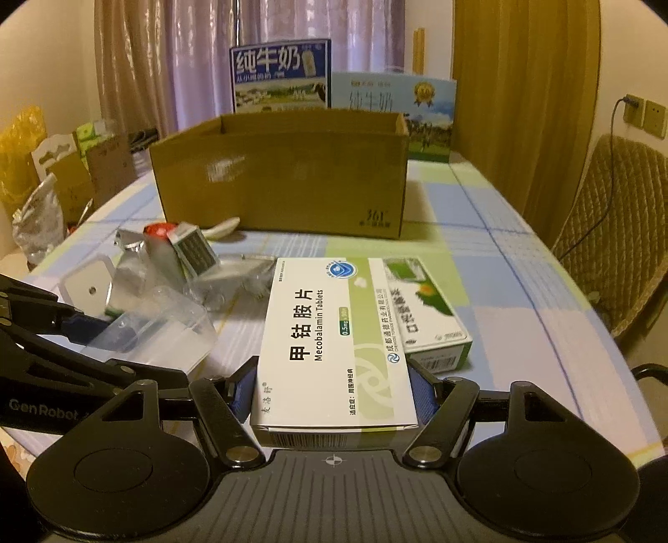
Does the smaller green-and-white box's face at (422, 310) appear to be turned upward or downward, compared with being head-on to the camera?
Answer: Up
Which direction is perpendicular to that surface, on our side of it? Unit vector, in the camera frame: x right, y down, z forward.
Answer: (0.00, -0.82, -0.57)
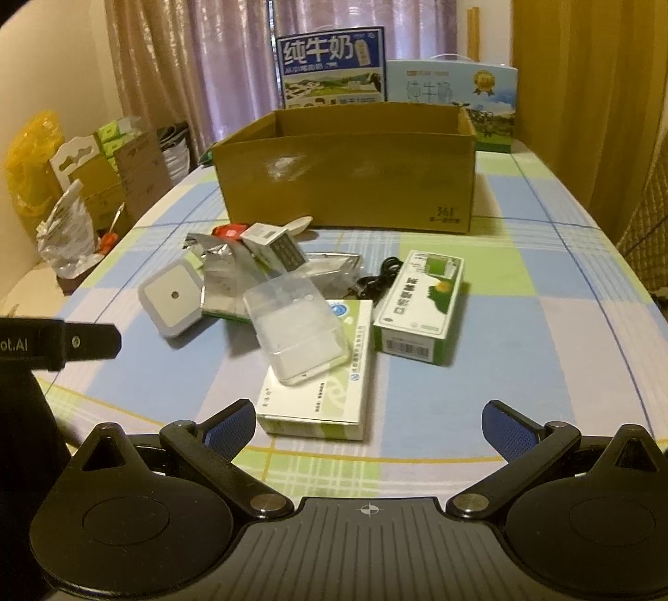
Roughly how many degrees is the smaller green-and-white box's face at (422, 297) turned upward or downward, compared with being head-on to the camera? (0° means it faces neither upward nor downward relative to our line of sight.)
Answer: 50 degrees up
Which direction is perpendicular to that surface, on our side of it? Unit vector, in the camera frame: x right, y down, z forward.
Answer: (-0.11, -0.76, -0.64)
